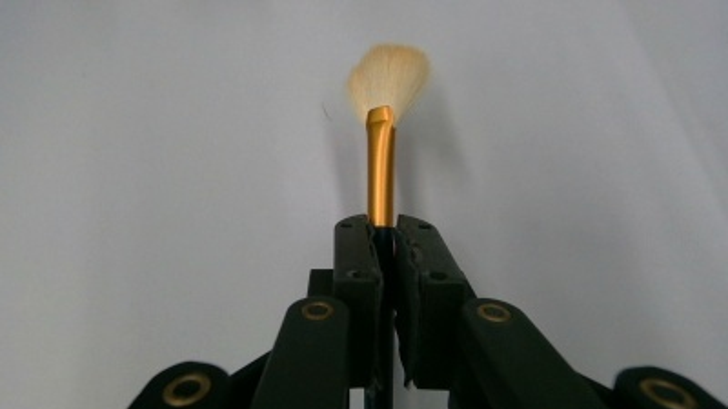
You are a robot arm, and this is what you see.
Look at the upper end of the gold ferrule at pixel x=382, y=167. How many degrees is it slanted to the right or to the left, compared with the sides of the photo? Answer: Right by 1°.
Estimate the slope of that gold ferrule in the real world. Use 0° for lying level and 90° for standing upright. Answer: 30°.
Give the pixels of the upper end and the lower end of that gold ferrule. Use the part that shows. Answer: x=383, y=106 and x=381, y=226
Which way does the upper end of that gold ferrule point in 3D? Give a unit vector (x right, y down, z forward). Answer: (0.00, -0.99, -0.15)
